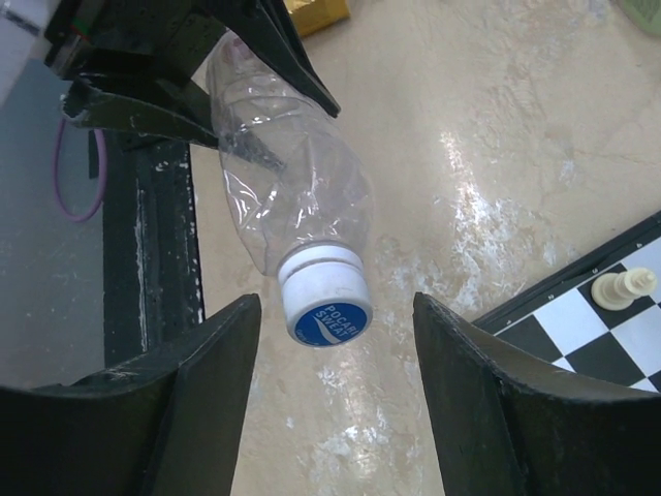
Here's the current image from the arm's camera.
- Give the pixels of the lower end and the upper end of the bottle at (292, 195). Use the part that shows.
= (350, 340) and (227, 31)
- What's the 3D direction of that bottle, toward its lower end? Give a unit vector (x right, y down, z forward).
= (0.33, 0.77, -0.54)
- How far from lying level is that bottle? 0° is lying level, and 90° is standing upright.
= 13°
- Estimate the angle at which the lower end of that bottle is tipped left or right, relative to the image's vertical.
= 22° right
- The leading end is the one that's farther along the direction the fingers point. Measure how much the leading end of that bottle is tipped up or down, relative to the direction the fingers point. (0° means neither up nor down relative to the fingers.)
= 6° up
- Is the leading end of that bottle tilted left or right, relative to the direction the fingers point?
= left
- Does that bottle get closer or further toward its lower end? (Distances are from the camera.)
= closer
